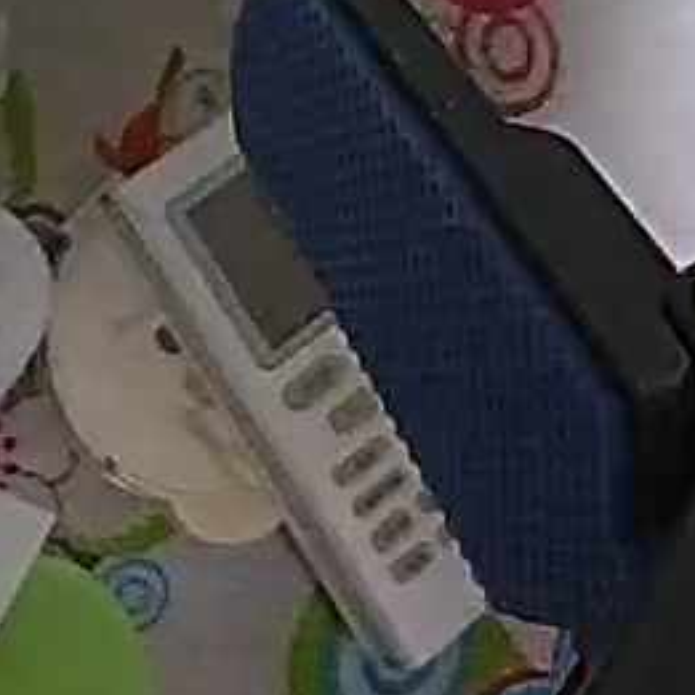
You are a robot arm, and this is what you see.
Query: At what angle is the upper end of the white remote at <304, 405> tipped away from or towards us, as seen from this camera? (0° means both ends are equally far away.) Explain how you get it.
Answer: Ends: upper <165, 151>; lower <437, 657>
Axis, lower to upper (right, down, forward): x=-0.49, y=-0.86, z=-0.15
Result: 10 degrees towards us.
